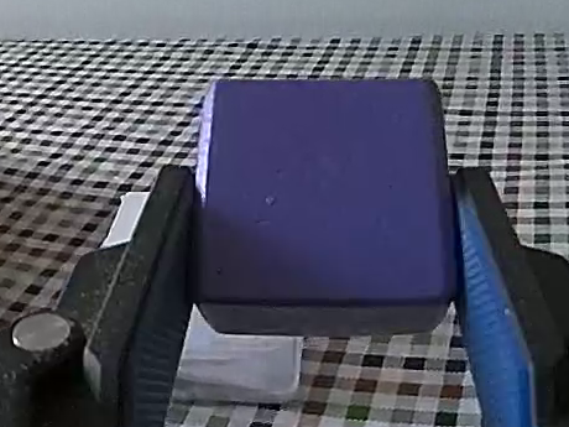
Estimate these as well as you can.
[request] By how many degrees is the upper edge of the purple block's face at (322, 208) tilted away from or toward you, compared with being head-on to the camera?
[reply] away from me by 20°
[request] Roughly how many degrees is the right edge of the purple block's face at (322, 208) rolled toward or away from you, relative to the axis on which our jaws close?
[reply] toward me by 3°
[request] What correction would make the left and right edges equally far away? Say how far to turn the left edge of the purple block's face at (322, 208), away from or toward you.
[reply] turn it toward me by 2°
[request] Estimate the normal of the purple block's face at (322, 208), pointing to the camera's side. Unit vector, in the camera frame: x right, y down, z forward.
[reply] (-0.08, -0.34, -0.94)
